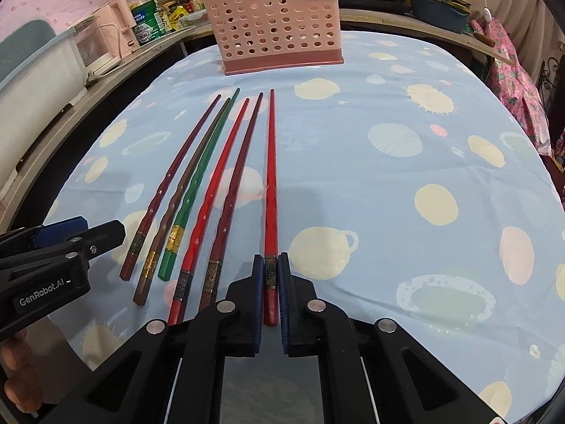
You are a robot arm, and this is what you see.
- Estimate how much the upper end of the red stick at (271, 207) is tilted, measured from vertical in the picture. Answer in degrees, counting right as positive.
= 0
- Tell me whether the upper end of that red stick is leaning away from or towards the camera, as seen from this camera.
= Away.
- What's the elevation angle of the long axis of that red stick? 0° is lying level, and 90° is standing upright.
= 2°.
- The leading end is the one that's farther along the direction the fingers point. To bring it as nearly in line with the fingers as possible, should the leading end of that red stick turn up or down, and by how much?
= Turn it 38° down.
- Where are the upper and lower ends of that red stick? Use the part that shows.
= (272, 89) and (271, 325)
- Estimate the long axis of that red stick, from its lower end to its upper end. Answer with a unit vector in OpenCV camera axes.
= [-0.02, -0.82, 0.58]
